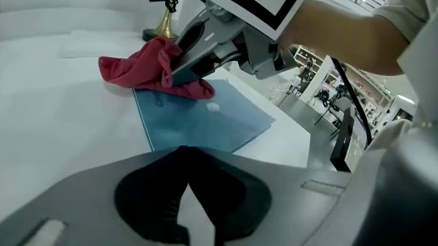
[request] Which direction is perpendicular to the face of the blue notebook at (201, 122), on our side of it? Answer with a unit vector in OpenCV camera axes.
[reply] [0.44, -0.66, -0.62]
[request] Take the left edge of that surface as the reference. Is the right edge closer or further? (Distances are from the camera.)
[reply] Further.
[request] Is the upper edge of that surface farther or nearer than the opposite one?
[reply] Farther.
